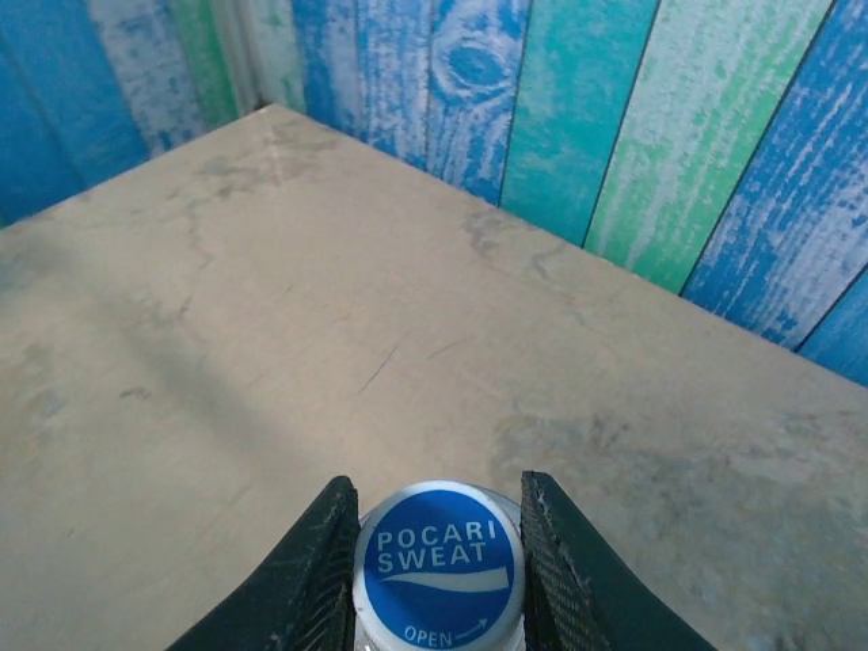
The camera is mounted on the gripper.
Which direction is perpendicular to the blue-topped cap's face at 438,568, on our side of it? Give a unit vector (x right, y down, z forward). [-0.03, -0.63, -0.77]
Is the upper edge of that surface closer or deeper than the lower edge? deeper
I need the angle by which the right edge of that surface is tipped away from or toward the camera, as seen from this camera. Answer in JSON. {"direction": "toward", "degrees": 1}
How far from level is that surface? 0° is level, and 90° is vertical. 3 deg
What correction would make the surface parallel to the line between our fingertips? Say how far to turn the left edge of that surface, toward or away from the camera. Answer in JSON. {"turn": "none", "degrees": 0}
